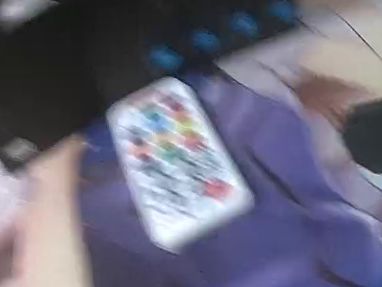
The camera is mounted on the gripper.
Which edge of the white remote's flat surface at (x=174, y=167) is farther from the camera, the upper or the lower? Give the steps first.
Normal (right, down, forward): x=-0.28, y=-0.63, z=-0.73
Result: the upper edge
